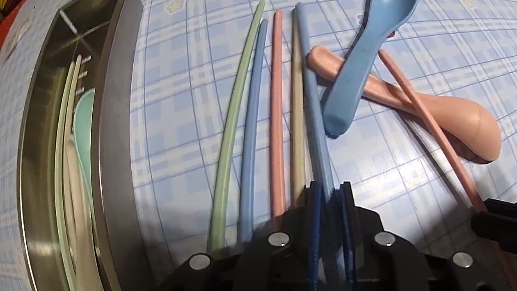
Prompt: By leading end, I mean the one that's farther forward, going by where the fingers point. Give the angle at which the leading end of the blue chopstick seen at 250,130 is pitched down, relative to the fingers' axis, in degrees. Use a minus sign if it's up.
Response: -54

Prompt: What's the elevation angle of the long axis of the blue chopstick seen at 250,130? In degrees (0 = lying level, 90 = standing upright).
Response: 0°

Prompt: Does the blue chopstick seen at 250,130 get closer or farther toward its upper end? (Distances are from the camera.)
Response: farther

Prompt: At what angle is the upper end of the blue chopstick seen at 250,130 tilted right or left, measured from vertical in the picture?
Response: 5° right

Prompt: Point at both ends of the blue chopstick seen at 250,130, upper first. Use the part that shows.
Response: 265,18 and 246,242

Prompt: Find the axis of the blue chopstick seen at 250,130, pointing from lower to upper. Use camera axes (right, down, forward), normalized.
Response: (0.06, -0.96, 0.28)

